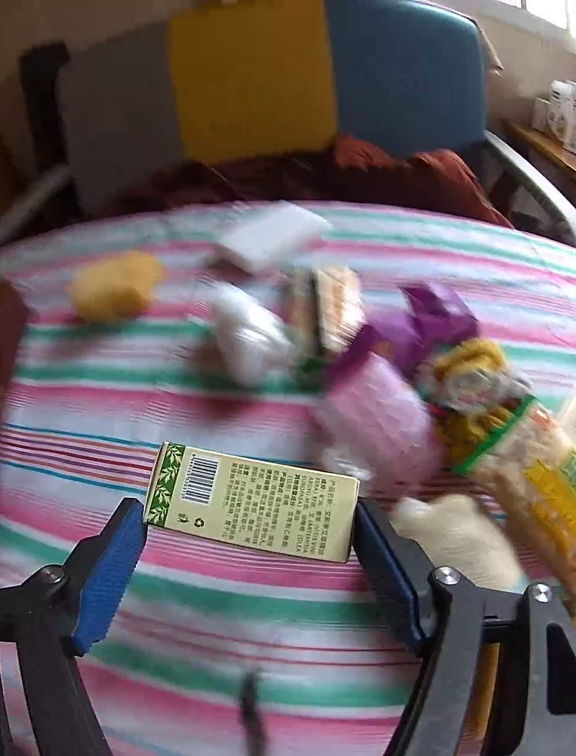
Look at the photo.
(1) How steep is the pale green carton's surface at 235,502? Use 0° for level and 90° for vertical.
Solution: 3°
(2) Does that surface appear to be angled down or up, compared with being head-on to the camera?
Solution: Up
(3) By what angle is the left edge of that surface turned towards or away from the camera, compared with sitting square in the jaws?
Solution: 6° away
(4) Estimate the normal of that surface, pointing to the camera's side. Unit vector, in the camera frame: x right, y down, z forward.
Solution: (0.00, -0.58, -0.81)
